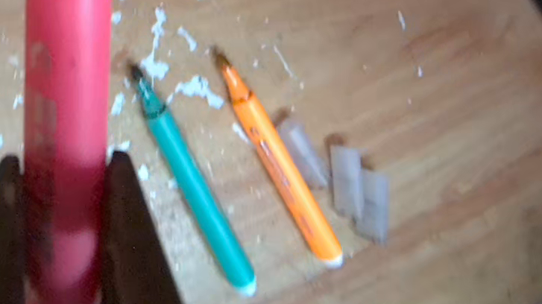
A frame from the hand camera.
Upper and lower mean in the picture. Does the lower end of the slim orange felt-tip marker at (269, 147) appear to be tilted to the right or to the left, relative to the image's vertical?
right
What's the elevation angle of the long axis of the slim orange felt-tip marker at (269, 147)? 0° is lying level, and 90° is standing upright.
2°
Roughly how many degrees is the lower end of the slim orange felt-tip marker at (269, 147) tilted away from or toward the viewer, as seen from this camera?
26° away
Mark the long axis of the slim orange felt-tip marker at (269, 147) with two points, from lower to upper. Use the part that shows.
(336, 268) and (215, 49)
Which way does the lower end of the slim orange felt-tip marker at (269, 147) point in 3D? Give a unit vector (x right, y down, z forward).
x=0.43, y=0.79, z=0.44
